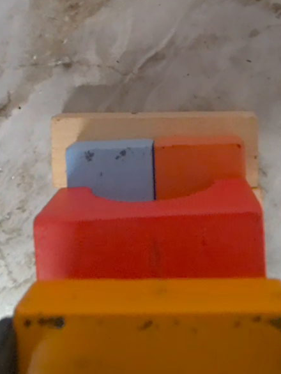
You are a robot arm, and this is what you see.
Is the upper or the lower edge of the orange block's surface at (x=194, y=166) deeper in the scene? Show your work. Normal (right, down, forward): (-0.12, 0.21, -0.97)
Result: The lower edge
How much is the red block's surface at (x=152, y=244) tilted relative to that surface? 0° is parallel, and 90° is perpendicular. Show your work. Normal (right, down, forward): (-0.10, 0.23, -0.97)
Other normal: (-0.12, 0.21, -0.97)
Result: 2°
